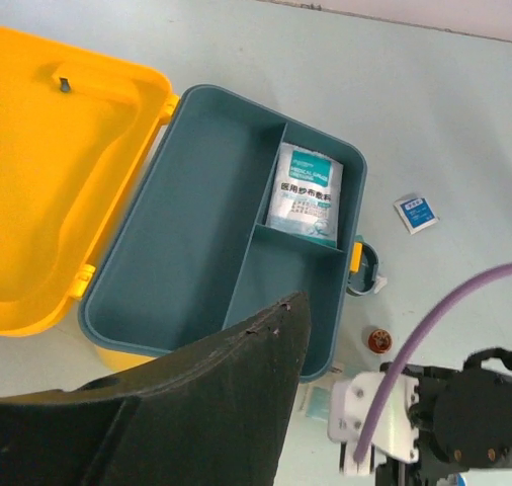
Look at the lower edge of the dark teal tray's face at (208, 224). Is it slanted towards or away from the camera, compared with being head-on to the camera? Towards
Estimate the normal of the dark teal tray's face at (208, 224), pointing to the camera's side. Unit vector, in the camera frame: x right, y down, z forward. [0.15, -0.39, -0.91]
